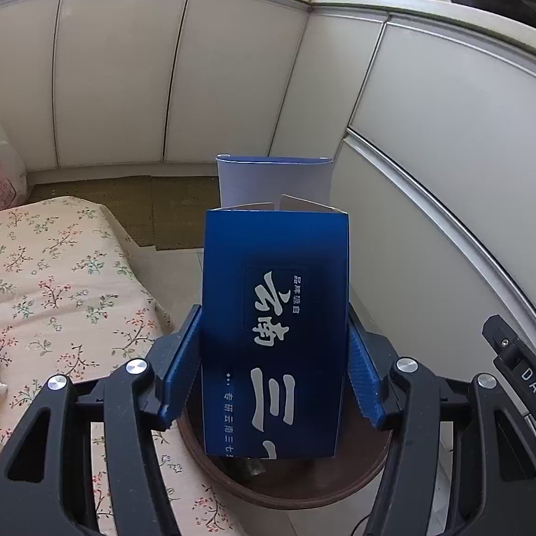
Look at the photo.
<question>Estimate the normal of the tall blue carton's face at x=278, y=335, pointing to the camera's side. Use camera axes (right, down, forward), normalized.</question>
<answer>[-0.04, -0.03, -1.00]</answer>
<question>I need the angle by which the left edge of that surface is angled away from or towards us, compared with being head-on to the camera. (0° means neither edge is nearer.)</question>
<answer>0°</answer>
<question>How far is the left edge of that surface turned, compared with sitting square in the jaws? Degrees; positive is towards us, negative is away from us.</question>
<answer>-2</answer>
